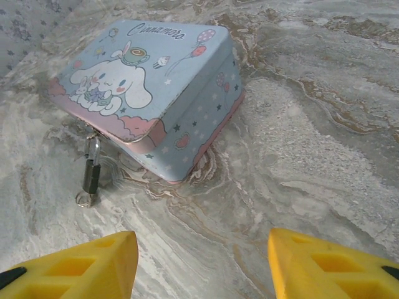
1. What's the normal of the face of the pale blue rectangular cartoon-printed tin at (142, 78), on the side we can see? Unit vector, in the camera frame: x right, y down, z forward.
x=-0.35, y=-0.51, z=-0.78
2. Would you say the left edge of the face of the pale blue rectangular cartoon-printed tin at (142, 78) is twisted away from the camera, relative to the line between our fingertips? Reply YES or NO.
YES
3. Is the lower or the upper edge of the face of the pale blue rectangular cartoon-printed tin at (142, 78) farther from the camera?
The upper edge.
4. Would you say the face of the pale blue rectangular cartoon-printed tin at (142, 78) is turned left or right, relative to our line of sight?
Left.
